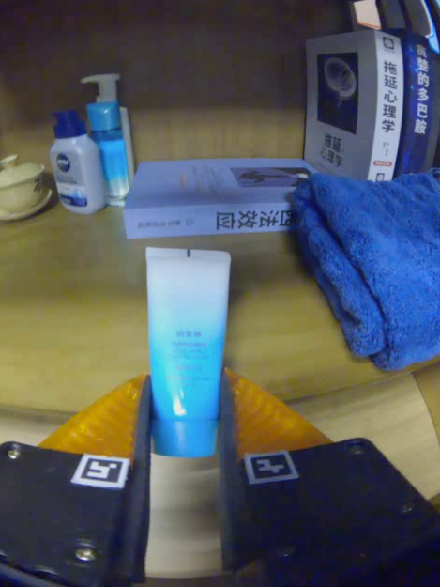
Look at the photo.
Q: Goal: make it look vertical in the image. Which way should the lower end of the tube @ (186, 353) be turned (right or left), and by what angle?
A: turn it 1° right
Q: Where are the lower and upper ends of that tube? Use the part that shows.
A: (184, 456) and (189, 247)
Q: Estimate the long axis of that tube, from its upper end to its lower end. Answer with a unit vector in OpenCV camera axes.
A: x=-0.01, y=1.00, z=-0.03
